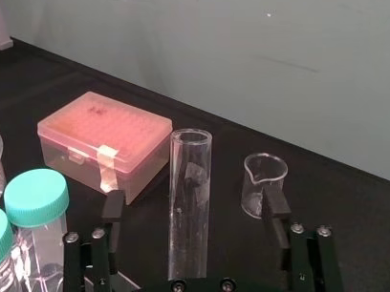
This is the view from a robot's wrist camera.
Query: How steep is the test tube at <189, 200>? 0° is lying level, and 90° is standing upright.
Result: 71 degrees
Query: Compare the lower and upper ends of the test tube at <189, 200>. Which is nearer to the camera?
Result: upper
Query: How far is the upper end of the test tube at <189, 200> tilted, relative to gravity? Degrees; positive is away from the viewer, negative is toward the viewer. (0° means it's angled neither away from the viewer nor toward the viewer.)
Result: 18
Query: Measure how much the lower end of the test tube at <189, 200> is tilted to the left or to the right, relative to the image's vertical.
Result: 0 degrees
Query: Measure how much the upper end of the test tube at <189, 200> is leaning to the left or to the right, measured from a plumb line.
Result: 3 degrees left
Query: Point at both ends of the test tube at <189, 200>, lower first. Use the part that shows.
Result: <188, 279> and <189, 129>
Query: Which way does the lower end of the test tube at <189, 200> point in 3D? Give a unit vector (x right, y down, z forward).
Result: [-0.01, 0.94, 0.35]
